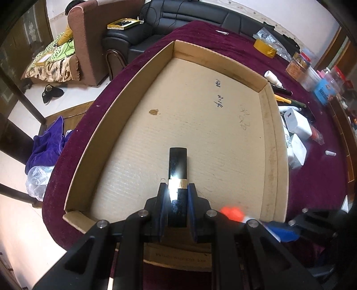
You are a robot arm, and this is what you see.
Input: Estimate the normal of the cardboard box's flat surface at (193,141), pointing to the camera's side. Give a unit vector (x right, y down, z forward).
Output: (0.16, -0.43, -0.89)
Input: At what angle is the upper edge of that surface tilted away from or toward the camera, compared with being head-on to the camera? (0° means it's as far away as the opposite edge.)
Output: away by 28°
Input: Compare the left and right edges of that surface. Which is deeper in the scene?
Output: right
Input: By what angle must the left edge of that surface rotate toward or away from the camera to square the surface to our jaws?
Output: turn it away from the camera by 8°
